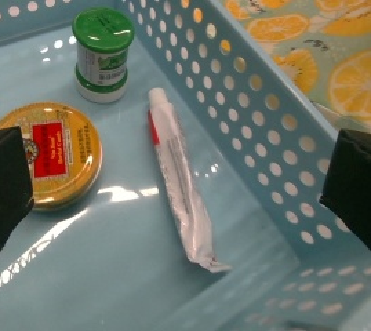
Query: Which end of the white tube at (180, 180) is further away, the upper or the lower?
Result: the upper end
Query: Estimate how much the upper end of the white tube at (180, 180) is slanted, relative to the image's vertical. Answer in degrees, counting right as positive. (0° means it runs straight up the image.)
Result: -17
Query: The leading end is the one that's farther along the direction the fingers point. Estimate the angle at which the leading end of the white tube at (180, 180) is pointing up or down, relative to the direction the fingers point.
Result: 48 degrees up
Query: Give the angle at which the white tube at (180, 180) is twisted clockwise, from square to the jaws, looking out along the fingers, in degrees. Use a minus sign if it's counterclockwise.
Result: -18
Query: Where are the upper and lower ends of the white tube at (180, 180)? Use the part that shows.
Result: (152, 88) and (208, 275)
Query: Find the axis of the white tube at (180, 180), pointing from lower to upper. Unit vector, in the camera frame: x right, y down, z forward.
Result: (-0.27, -0.88, 0.38)
